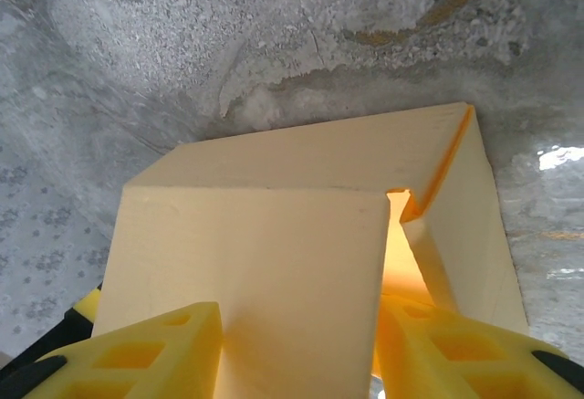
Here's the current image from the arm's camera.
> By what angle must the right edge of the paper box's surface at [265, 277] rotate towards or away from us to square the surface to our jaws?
turn it away from us by 42 degrees
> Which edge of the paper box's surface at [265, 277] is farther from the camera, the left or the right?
the left edge
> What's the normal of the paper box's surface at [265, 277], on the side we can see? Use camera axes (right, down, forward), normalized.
x=-0.68, y=-0.15, z=-0.72
